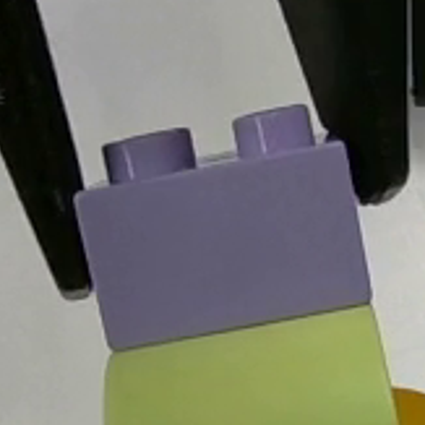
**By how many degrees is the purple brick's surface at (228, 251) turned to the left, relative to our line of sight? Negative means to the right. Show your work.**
Normal (right, down, forward): x=-0.06, y=0.04, z=-1.00
Result: 3

